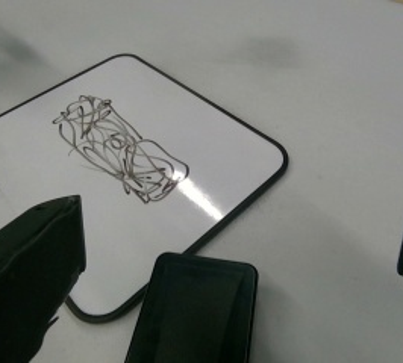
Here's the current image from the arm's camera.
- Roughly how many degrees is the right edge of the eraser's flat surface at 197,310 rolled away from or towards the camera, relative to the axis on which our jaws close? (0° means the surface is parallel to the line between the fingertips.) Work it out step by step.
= Normal (right, down, forward): (-0.11, -0.62, -0.78)
Line between the fingertips: (1.00, 0.01, -0.01)
Result: Towards the camera by 6 degrees
